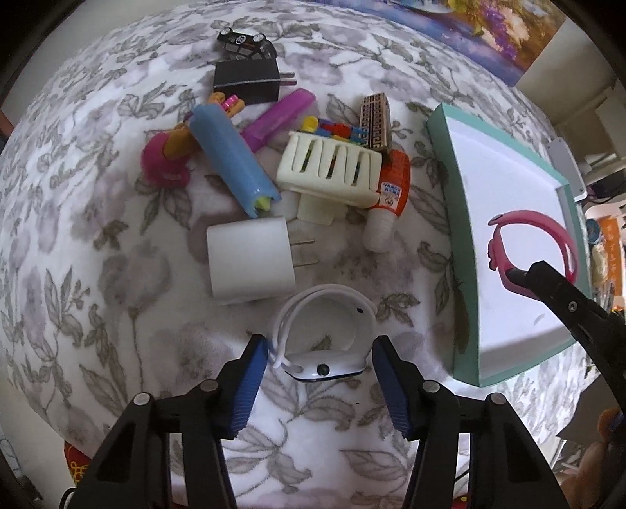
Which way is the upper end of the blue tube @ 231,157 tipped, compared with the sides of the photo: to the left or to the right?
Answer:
Left
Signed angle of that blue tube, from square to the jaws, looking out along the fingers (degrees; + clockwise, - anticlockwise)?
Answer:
-32
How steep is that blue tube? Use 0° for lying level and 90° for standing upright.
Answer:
21 deg
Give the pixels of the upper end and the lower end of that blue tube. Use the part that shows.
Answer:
198,105 and 266,210
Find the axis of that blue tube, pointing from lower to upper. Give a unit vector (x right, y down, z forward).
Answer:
x=-0.52, y=-0.81, z=-0.27
